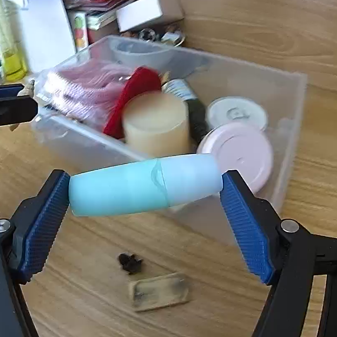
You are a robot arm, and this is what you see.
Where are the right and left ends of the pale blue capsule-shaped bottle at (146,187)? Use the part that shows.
(224,171) and (68,198)

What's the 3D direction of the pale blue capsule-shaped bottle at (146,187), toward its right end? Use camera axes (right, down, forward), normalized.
x=0.98, y=-0.18, z=0.08

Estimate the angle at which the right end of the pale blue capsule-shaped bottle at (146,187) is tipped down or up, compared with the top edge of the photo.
10 degrees up

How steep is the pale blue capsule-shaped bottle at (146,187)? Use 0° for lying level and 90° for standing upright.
2 degrees

